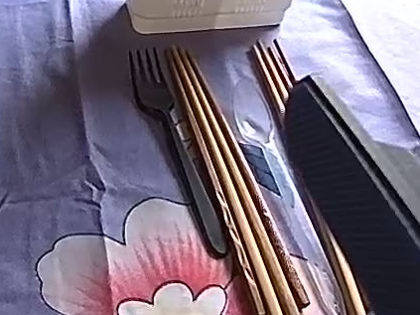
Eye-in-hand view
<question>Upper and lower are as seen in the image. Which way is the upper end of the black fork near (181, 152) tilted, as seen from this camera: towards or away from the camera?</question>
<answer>away from the camera</answer>
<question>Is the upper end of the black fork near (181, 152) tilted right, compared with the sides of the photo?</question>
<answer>no</answer>
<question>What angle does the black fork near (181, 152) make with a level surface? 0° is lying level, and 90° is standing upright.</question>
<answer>0°</answer>
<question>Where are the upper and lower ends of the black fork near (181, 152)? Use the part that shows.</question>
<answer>(137, 47) and (224, 255)</answer>
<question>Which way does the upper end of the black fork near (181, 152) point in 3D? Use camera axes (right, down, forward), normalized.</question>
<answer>(-0.36, -0.77, 0.53)</answer>
